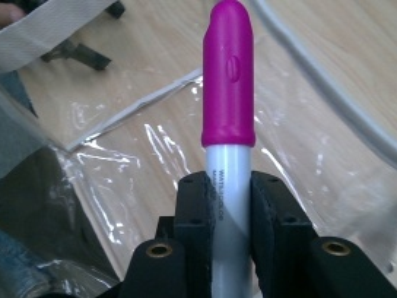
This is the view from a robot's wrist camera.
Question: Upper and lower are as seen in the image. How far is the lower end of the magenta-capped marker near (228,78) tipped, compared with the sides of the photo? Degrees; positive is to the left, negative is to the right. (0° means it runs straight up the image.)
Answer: 2

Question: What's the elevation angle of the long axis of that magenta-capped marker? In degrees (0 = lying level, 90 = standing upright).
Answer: 14 degrees.

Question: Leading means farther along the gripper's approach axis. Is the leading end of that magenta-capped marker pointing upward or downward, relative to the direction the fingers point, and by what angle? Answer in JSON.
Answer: {"direction": "up", "degrees": 68}

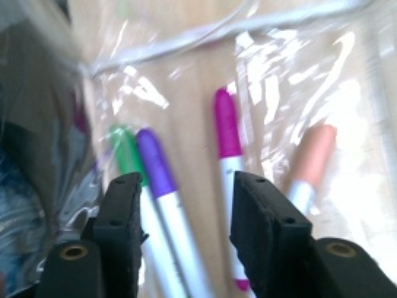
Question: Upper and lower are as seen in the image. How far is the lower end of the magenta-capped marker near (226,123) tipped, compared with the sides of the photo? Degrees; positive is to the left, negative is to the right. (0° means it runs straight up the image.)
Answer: -8

